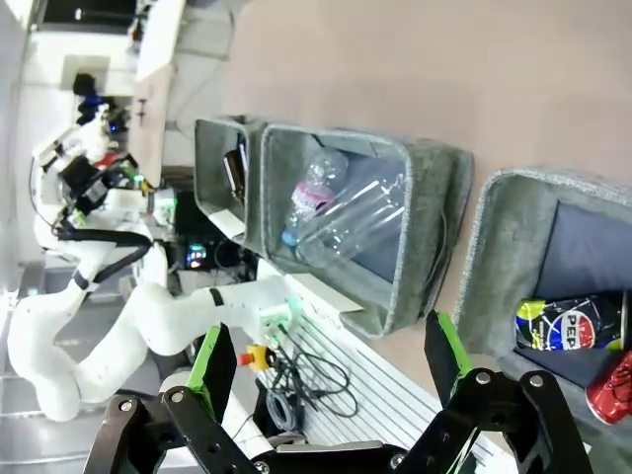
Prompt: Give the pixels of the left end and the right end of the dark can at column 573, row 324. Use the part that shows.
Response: column 517, row 327 and column 628, row 319

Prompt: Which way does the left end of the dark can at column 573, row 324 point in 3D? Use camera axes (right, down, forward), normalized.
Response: x=-0.66, y=0.15, z=0.73

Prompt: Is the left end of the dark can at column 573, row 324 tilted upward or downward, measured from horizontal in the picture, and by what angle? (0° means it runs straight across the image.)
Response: 4 deg downward.

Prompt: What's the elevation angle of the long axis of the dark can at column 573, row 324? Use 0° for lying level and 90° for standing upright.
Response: 5 deg.

